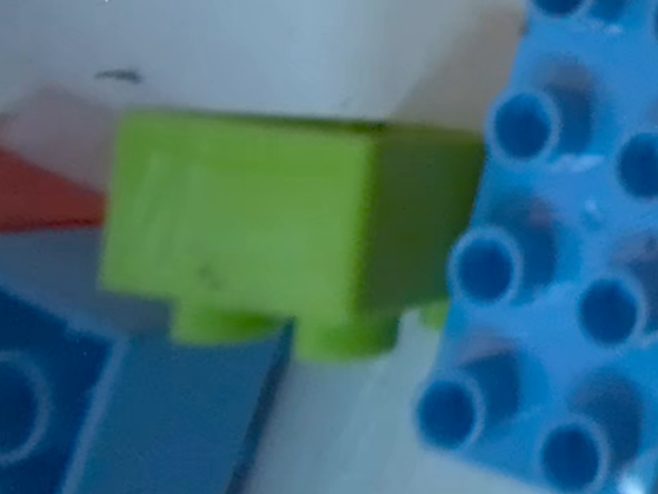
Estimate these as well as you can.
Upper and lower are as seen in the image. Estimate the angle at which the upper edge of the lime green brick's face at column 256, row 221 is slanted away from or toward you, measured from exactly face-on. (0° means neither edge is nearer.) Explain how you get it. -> Normal (right, down, forward): [-0.75, 0.04, -0.66]
Result: 1° toward me.
